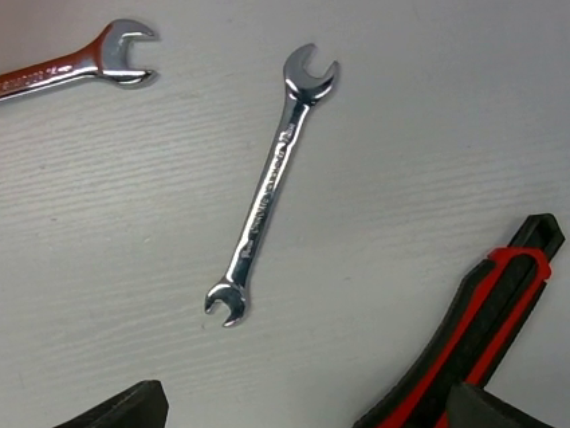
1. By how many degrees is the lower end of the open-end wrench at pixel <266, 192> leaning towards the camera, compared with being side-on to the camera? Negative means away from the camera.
3
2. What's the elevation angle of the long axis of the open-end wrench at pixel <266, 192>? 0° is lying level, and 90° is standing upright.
0°
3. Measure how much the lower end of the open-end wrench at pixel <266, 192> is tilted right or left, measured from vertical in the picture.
20° left
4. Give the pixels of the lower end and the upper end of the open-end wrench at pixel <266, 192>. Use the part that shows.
<219, 324> and <318, 47>
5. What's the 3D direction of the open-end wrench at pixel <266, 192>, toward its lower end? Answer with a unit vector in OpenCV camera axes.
(-0.35, 0.94, -0.02)
